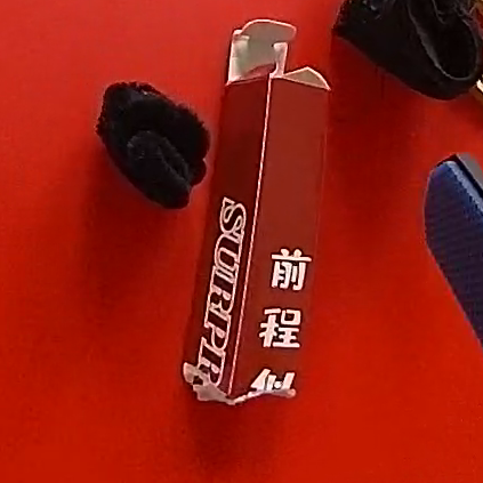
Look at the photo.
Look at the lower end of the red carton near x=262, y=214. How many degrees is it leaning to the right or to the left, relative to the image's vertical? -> 7° to the left
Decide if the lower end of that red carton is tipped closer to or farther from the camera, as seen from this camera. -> Closer to the camera
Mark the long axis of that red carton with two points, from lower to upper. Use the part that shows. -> x=234, y=404 and x=283, y=22
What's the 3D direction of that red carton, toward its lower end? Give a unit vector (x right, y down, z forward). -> x=-0.13, y=0.99, z=-0.10
